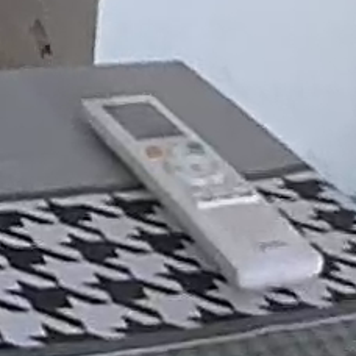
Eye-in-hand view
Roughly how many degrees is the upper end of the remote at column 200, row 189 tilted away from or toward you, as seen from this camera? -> 49 deg away
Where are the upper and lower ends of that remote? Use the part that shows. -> column 95, row 87 and column 301, row 293
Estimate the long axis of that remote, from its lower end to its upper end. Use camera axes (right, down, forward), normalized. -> [-0.47, -0.45, 0.76]
